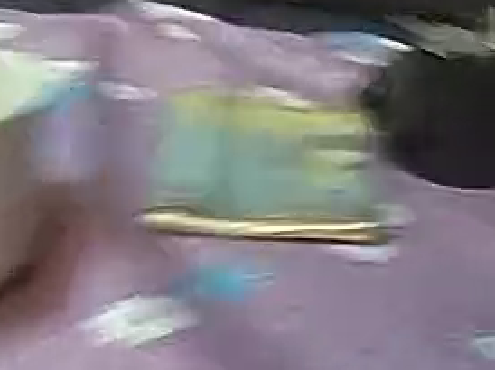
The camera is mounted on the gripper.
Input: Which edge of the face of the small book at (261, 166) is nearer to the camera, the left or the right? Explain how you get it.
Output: Normal (right, down, forward): x=0.14, y=-0.89, z=-0.44
Result: The left edge
